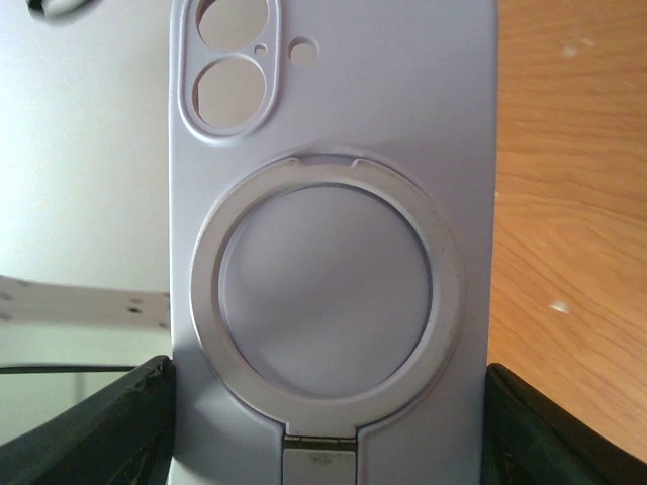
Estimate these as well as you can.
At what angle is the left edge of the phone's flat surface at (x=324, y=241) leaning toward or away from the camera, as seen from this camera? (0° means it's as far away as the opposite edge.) Away by 2 degrees
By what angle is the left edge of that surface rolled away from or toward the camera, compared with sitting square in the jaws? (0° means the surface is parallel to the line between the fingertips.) Away by 1 degree
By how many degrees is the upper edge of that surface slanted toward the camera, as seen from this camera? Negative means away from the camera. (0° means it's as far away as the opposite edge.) 0
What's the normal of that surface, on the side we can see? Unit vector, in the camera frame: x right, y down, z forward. [-0.04, -0.01, -1.00]
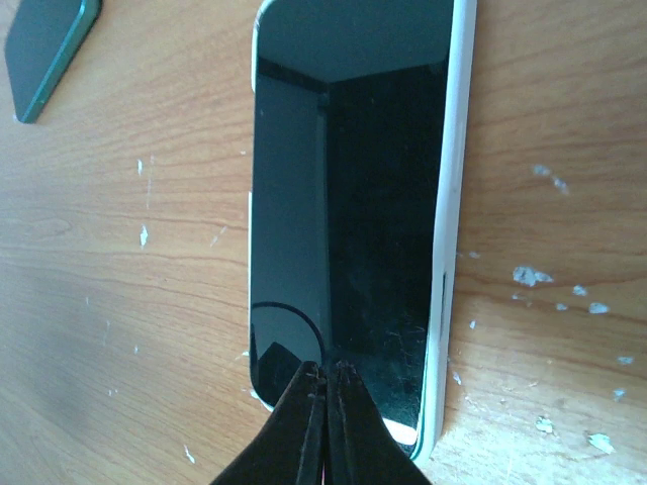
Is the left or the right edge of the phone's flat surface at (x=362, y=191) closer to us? Right
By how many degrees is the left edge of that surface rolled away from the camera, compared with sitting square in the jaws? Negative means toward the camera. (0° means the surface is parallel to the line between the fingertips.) 36
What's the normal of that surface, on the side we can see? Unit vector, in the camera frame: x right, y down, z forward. [-0.60, 0.09, -0.79]
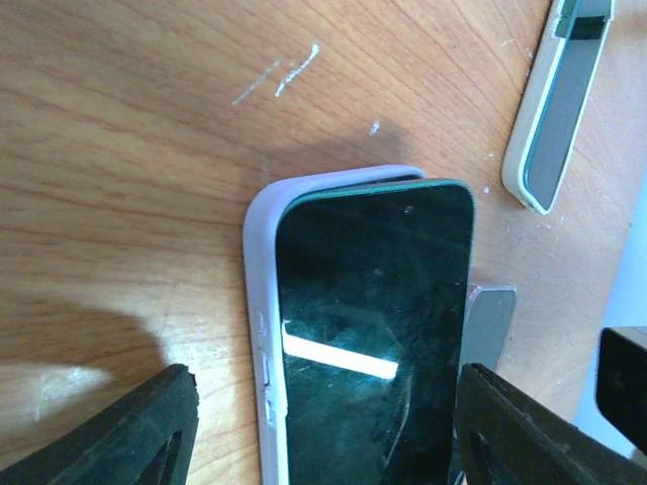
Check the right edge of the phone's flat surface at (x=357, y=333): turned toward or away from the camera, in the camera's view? Away
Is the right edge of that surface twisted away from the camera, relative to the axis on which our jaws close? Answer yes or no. Yes
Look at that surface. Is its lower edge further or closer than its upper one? Further
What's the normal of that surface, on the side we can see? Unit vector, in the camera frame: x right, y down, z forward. [0.56, 0.23, -0.80]
